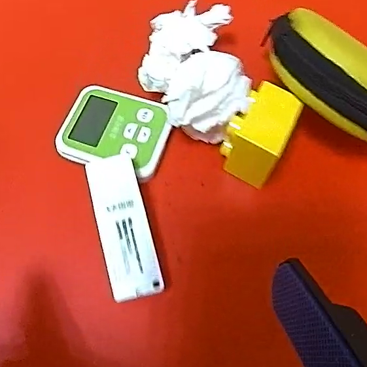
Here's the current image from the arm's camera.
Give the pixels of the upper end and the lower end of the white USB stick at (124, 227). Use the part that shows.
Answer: (106, 156) and (141, 297)
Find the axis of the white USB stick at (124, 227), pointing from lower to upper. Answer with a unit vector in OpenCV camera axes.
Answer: [-0.28, -0.92, 0.27]
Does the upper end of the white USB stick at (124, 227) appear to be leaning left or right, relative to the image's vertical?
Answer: Left.
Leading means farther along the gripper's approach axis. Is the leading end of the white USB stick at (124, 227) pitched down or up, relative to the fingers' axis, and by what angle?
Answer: Up by 53°.
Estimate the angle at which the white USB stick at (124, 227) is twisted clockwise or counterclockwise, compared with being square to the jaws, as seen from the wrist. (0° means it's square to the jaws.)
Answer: Counterclockwise by 16°.
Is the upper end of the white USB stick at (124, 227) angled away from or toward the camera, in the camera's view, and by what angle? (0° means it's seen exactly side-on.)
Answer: Away from the camera by 12°.
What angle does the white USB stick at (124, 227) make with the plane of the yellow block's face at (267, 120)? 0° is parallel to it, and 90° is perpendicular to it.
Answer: 7°.
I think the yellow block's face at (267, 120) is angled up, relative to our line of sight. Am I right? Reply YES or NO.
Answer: YES
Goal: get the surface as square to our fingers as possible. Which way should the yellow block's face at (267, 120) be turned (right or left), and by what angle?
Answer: Turn it right by 10°.
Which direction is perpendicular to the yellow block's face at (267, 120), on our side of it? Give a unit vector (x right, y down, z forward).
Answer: [0.04, -0.40, -0.92]
